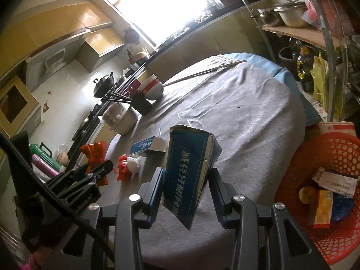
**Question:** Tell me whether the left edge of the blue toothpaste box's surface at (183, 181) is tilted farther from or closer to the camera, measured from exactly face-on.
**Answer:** farther from the camera

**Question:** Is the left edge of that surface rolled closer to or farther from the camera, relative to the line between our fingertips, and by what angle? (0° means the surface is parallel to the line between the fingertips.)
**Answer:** 35 degrees farther from the camera

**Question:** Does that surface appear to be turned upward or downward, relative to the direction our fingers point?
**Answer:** upward

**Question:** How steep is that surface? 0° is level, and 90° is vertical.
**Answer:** 31 degrees

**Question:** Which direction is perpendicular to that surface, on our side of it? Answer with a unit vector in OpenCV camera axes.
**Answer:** [-0.60, -0.11, -0.79]

